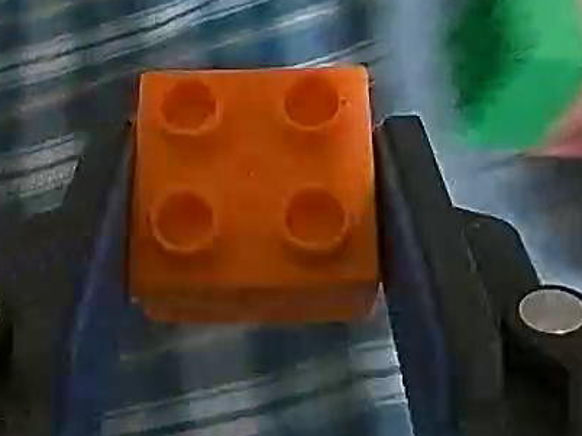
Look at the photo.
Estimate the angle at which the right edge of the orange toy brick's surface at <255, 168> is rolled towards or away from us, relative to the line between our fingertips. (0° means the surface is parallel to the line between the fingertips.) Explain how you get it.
Normal (right, down, forward): (-0.03, -0.27, -0.96)
Line between the fingertips: (1.00, 0.00, 0.03)
Result: towards by 4 degrees
